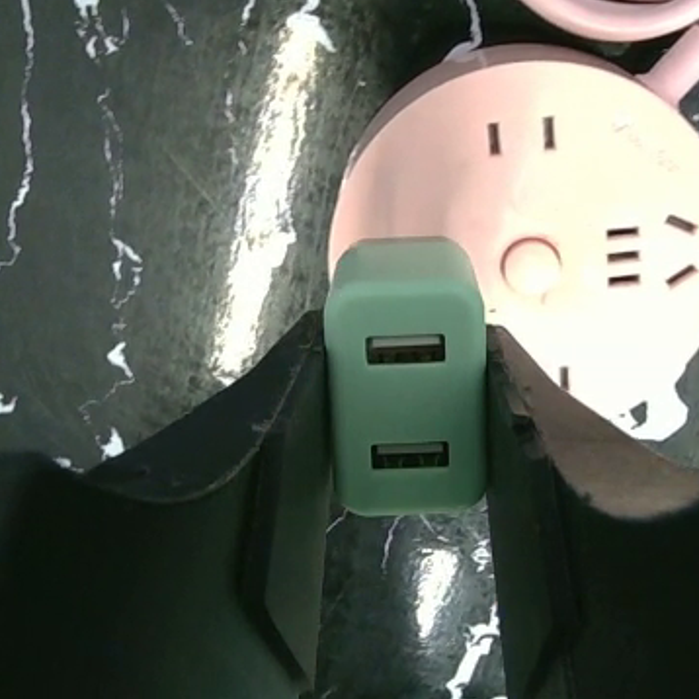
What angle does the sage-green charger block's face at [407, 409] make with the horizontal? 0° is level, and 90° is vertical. 16°
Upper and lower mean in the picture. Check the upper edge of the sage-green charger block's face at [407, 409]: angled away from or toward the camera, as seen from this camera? Toward the camera
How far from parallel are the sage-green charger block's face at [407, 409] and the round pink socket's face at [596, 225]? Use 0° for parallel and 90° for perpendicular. 15°
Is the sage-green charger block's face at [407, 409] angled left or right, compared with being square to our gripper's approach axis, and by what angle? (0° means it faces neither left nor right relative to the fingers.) 0°
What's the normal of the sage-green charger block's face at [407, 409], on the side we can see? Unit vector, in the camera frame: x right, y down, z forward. (-0.09, 0.23, -0.97)
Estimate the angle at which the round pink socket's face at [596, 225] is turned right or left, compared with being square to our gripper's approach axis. Right by 2°
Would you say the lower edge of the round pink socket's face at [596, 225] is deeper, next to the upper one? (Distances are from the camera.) Yes
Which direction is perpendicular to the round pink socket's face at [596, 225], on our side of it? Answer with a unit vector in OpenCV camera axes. (-0.05, 0.47, -0.88)
